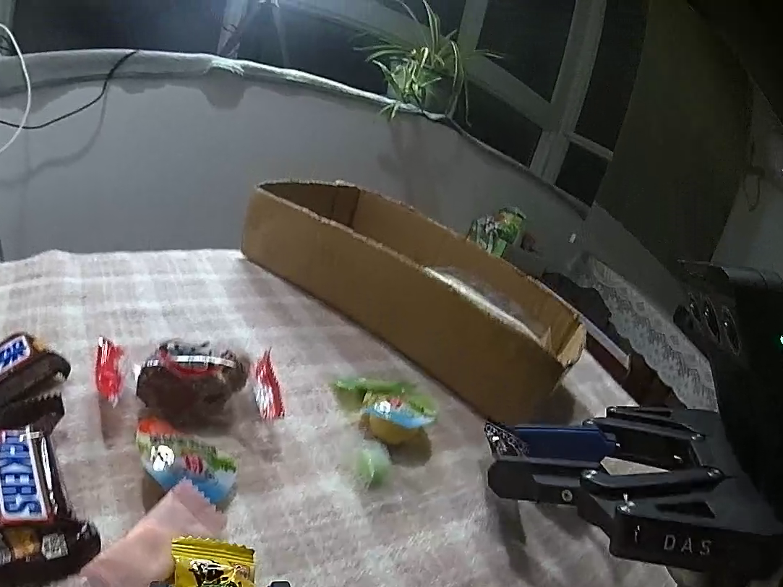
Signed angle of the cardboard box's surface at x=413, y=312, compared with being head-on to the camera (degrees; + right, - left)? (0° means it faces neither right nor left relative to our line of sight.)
-29

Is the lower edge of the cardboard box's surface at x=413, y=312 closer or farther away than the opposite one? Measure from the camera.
Farther away.

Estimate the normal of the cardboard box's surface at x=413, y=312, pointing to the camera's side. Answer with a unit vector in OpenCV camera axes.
(-0.49, 0.30, -0.82)

